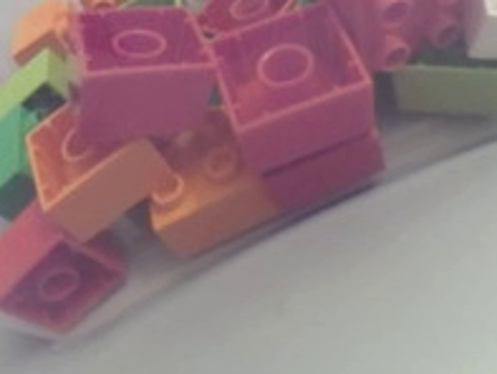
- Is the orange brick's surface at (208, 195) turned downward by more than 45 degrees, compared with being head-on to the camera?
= yes
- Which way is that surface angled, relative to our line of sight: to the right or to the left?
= right
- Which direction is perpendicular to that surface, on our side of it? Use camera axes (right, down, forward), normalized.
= (0.31, 0.79, -0.53)
